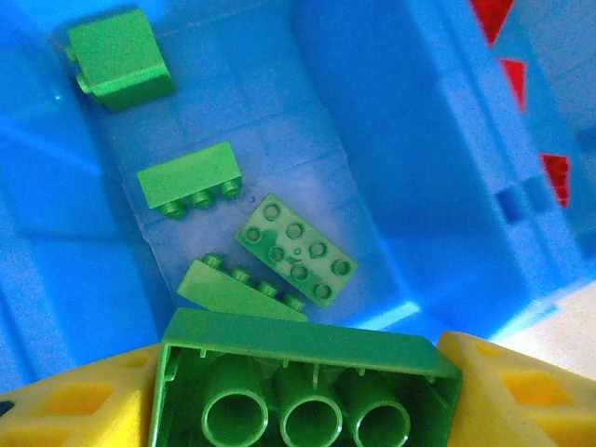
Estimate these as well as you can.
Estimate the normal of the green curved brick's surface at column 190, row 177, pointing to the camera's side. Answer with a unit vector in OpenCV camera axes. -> x=0.11, y=-0.06, z=-0.99
